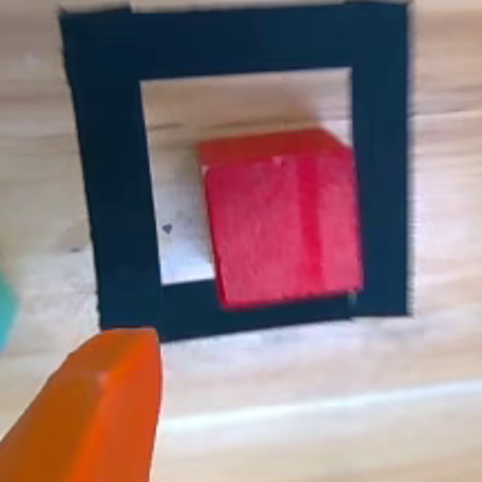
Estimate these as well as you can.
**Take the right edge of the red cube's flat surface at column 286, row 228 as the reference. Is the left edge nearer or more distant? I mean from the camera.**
nearer

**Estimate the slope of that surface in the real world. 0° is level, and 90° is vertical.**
2 degrees

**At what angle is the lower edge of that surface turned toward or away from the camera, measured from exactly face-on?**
away by 15 degrees

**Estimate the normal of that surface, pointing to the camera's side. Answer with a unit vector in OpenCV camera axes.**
x=0.13, y=0.27, z=-0.96

